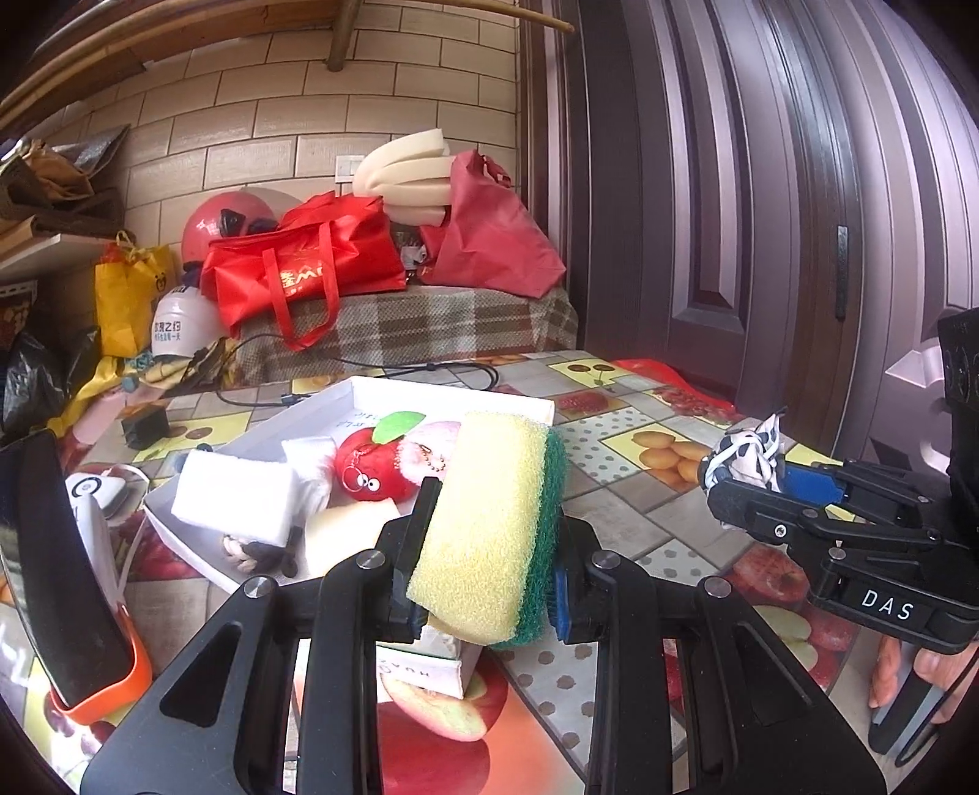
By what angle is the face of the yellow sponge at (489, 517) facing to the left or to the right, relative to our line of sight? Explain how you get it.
Normal (right, down, forward): (0.07, -0.67, -0.74)
Result: To the right by 4 degrees
